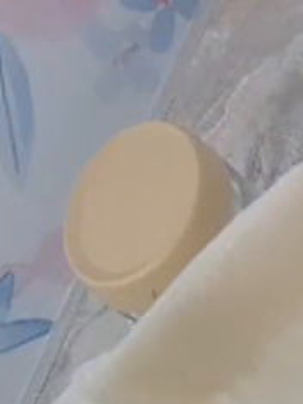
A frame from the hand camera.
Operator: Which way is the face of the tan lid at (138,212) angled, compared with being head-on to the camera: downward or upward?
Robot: upward
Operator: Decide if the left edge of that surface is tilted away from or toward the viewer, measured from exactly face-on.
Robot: away from the viewer
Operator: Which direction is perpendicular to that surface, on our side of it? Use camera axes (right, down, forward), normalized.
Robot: x=-0.66, y=-0.43, z=-0.62
